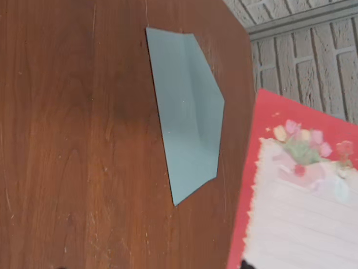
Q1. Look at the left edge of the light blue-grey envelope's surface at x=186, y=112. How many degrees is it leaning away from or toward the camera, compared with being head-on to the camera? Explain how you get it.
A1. Normal (right, down, forward): x=0.87, y=-0.09, z=-0.49
Result: Toward by 62 deg

